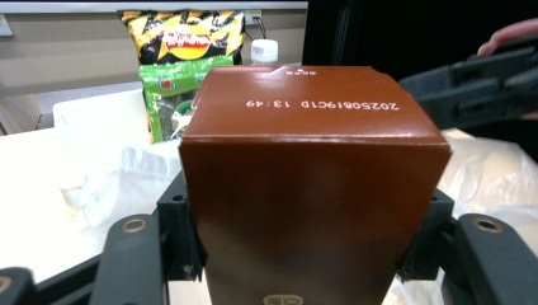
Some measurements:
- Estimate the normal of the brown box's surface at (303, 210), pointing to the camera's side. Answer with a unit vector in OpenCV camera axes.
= (-0.01, 0.61, -0.79)
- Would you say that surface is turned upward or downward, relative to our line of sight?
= Down
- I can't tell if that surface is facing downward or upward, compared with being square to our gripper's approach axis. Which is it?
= Down
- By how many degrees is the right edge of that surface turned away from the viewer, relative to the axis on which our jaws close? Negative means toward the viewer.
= -1
